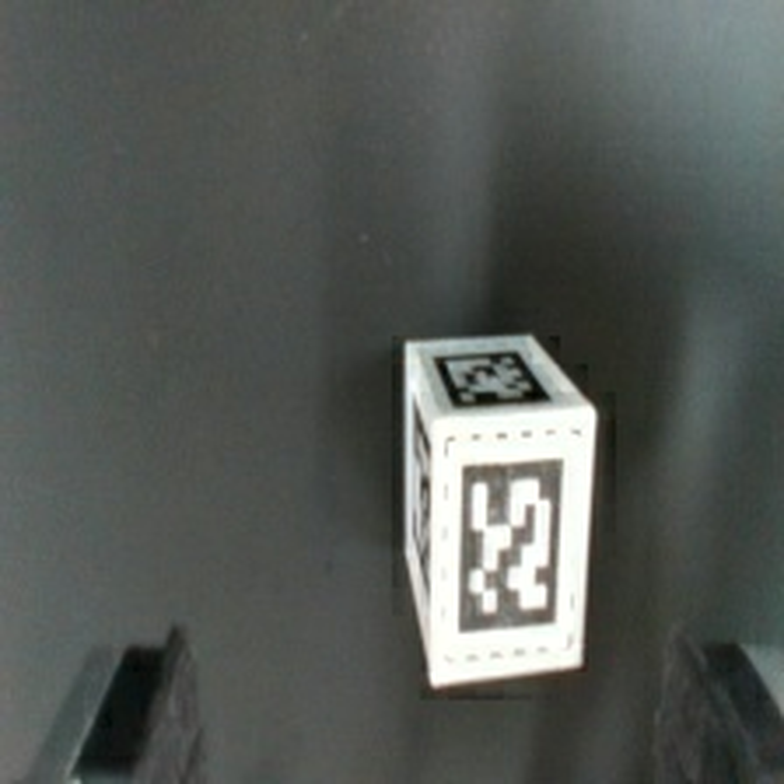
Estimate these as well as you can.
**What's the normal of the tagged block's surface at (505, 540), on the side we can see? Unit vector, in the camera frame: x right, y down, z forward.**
[0.12, 0.31, -0.94]

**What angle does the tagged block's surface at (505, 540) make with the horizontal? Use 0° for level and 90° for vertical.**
0°

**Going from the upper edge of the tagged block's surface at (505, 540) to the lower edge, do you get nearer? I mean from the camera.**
Nope

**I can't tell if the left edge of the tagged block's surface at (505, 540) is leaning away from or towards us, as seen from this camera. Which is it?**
Towards

